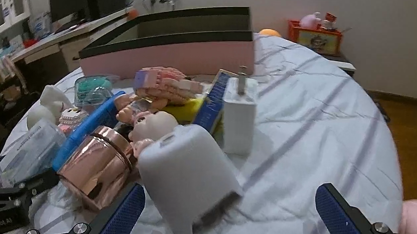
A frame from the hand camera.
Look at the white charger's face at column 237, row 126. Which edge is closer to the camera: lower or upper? Upper
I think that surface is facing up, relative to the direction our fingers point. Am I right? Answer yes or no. No
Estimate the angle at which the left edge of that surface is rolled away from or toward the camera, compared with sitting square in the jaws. Away by 8 degrees
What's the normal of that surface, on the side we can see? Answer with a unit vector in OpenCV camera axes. (-0.22, 0.53, -0.82)
